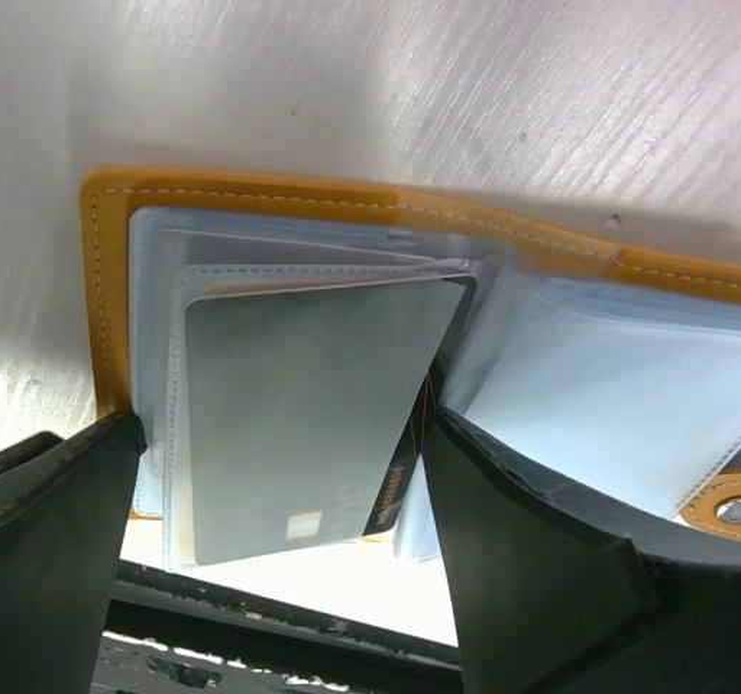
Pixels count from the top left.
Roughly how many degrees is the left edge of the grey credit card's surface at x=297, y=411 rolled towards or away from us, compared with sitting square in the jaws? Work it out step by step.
Normal (right, down, forward): [0.22, 0.58, -0.78]
Line between the fingertips: [0.99, 0.00, 0.14]
Result: Towards us by 7 degrees
